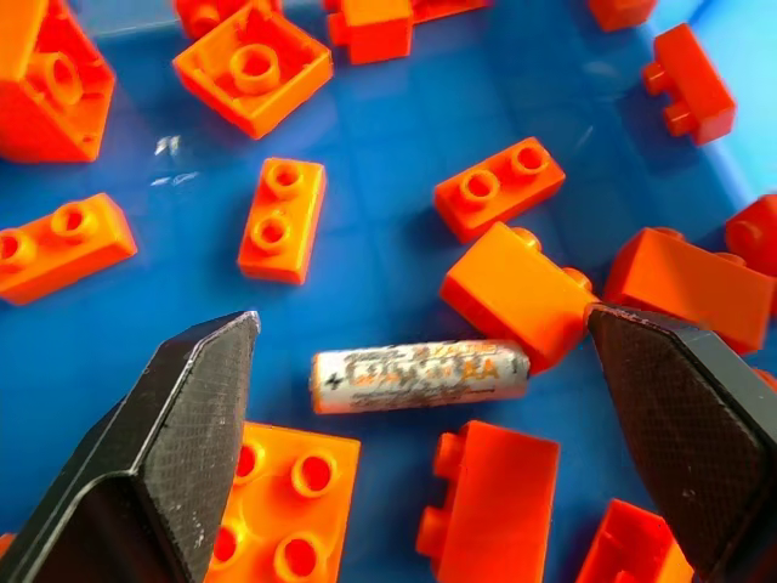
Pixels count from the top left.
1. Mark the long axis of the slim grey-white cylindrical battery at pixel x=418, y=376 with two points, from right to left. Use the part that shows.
x=529, y=368 and x=309, y=384
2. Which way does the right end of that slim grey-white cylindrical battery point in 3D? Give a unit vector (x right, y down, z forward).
(1.00, -0.06, 0.07)
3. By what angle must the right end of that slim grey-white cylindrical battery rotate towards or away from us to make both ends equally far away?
Turn it towards us by 7 degrees
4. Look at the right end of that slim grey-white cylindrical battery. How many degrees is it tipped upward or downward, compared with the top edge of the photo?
Upward by 4 degrees
